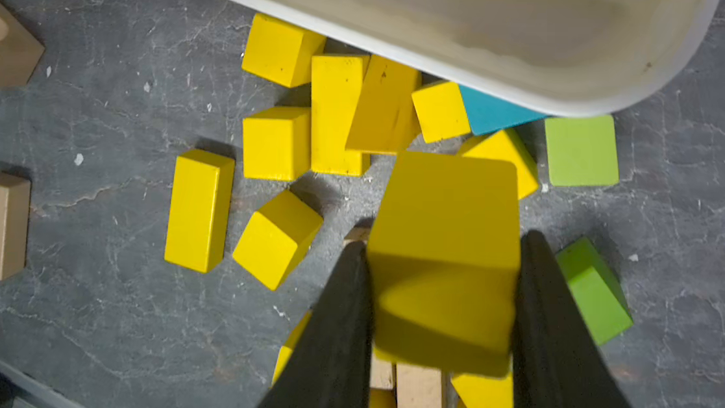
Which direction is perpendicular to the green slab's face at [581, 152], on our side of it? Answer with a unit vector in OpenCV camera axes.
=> x=-0.34, y=0.36, z=-0.87
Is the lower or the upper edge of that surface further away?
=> The lower edge
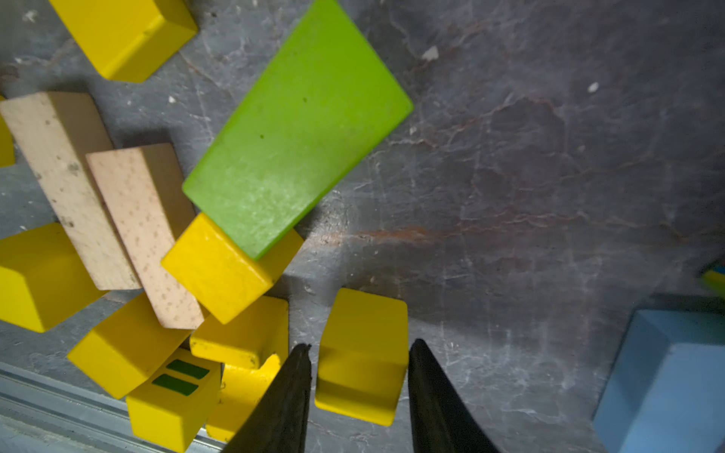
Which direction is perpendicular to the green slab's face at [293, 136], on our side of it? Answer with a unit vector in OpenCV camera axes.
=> x=-0.12, y=0.39, z=-0.91
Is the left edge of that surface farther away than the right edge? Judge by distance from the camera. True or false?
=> True
